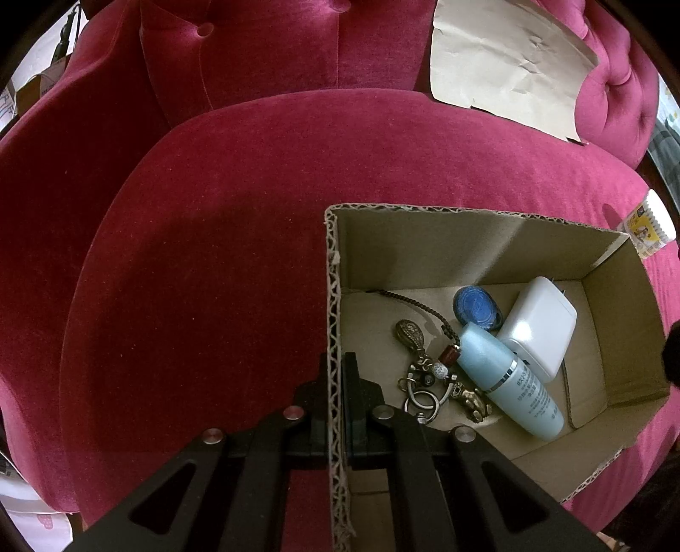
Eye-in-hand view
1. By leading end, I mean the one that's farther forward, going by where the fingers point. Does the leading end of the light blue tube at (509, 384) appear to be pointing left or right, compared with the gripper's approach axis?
left
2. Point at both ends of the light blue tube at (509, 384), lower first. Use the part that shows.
(554, 437) and (459, 331)
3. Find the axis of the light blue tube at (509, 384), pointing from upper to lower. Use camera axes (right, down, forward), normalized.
[0.66, 0.65, -0.37]
